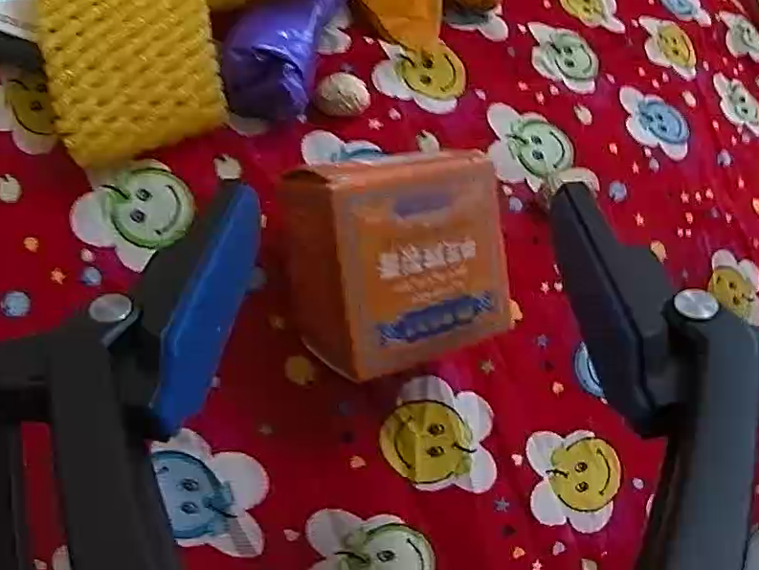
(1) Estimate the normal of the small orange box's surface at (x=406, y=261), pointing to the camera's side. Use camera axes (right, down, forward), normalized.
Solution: (0.43, 0.20, -0.88)
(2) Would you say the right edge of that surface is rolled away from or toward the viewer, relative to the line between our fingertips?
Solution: Away from the viewer
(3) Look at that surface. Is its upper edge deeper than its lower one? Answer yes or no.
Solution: No
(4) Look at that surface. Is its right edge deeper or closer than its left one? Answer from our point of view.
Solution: Deeper
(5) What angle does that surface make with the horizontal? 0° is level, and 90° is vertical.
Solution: 29°
